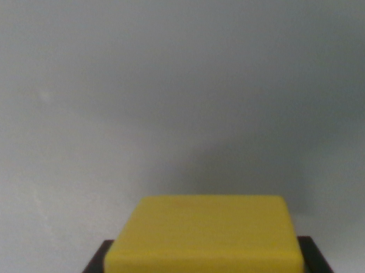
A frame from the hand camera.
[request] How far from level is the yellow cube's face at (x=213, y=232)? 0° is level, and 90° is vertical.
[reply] 87 deg
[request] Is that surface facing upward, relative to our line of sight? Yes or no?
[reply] Yes
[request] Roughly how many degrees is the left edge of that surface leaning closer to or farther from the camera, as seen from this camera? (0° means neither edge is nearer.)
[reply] 3 deg farther
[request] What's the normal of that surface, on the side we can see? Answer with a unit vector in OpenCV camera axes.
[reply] x=-0.04, y=-0.96, z=-0.27
